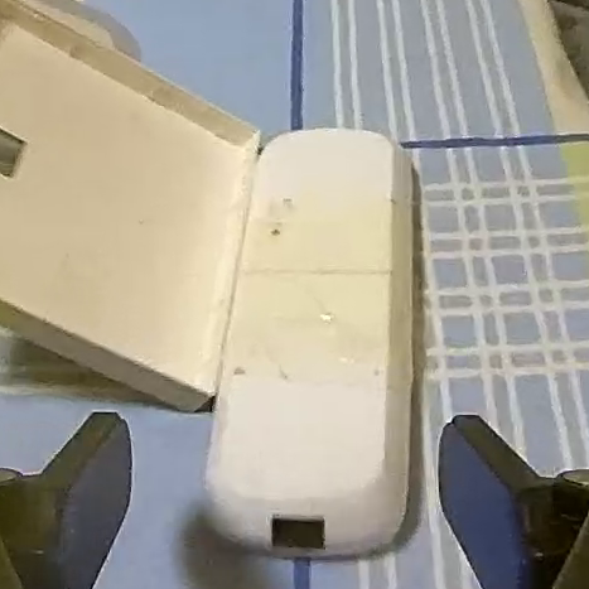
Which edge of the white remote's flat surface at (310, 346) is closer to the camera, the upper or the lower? The lower edge
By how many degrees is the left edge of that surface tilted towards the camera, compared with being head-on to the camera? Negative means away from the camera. -6
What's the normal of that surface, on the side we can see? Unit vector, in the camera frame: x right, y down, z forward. x=-0.09, y=-0.62, z=-0.78
